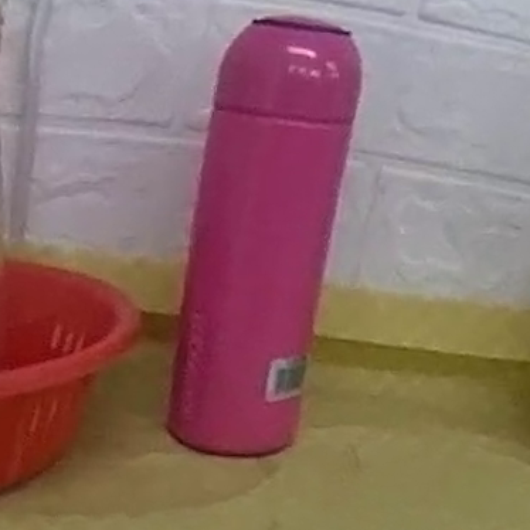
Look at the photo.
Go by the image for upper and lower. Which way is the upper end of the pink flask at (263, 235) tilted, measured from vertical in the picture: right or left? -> right
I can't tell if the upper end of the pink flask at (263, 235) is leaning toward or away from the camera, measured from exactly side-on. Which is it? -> toward the camera
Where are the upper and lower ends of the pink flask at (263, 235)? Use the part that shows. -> (308, 19) and (229, 455)
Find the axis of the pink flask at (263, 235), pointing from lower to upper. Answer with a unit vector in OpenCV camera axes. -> (0.14, -0.97, -0.20)
